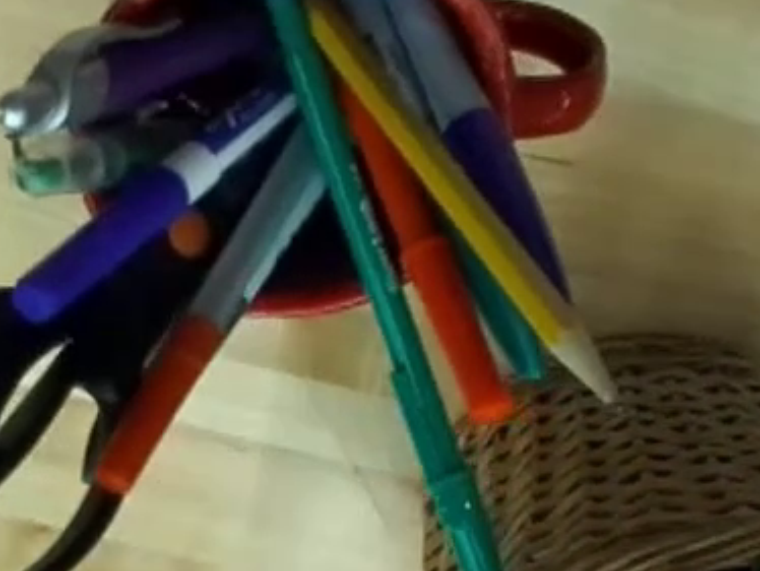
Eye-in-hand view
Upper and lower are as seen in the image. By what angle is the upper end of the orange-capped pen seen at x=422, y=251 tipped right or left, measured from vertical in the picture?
24° left
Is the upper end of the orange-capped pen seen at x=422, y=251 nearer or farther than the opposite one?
farther
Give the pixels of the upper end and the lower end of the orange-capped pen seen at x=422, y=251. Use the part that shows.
x=345, y=78 and x=499, y=422
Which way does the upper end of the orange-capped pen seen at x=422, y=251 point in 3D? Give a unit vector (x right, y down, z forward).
x=-0.36, y=-0.84, z=0.41
